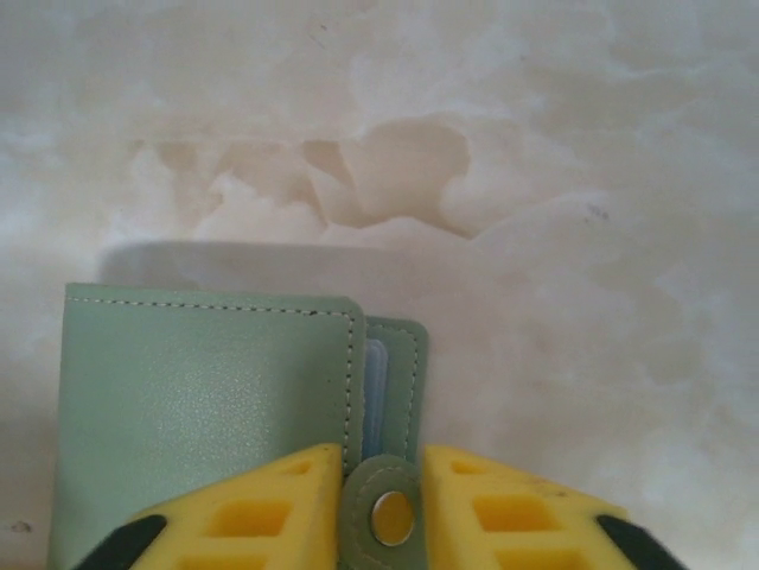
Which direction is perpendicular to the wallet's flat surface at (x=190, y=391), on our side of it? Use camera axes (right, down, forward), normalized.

(-0.11, 0.03, -0.99)

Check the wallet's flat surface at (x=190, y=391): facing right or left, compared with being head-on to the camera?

left

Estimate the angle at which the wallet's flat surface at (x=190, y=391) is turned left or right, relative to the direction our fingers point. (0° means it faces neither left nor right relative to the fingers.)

7° left

